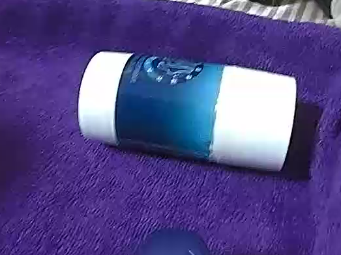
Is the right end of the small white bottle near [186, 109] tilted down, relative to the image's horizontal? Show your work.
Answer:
Ends: right [291, 134]; left [80, 86]
Result: Yes.
